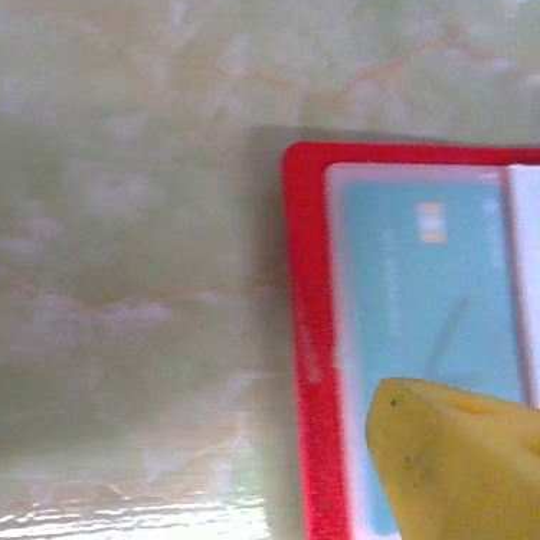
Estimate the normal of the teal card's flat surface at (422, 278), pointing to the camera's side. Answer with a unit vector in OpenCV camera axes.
x=0.52, y=-0.01, z=-0.85
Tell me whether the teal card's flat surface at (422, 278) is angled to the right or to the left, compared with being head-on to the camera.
To the right
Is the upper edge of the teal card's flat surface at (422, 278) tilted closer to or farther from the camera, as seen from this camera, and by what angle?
Farther from the camera by 1 degree
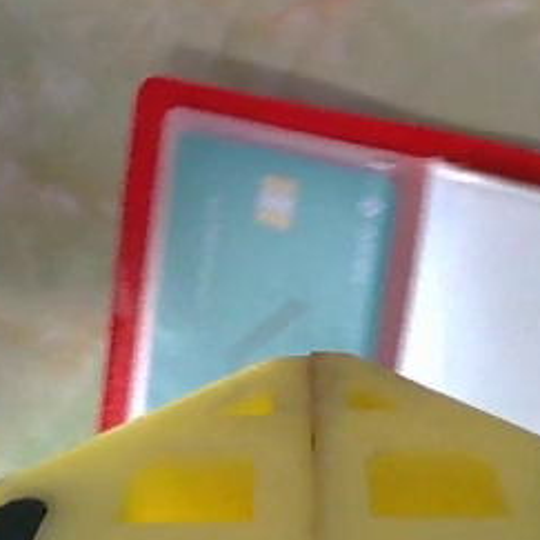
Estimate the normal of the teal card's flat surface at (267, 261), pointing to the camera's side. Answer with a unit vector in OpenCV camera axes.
x=-0.53, y=0.18, z=-0.83
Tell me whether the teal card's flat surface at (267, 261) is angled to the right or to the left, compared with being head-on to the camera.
To the left
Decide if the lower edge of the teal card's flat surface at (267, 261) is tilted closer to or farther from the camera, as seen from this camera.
Farther from the camera
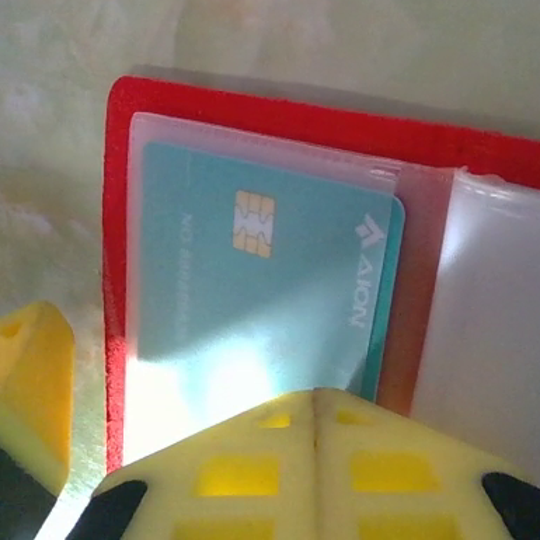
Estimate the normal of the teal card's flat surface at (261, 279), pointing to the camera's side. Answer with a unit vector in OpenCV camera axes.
x=-0.59, y=0.29, z=-0.75
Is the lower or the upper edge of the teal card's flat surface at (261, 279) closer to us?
The upper edge
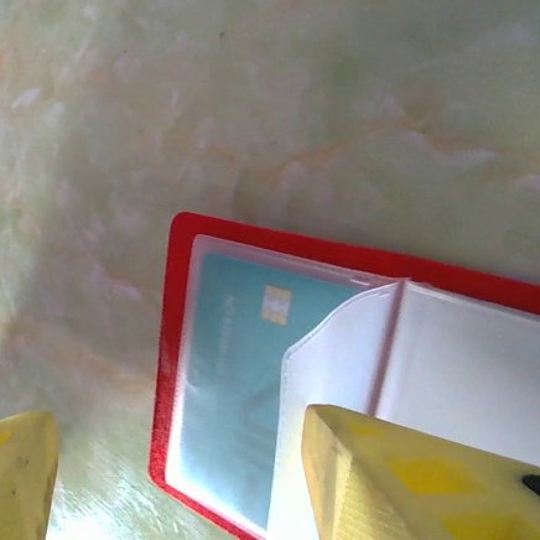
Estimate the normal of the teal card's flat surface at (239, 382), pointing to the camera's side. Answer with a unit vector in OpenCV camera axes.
x=-0.51, y=0.12, z=-0.85
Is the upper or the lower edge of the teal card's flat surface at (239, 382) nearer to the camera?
The upper edge
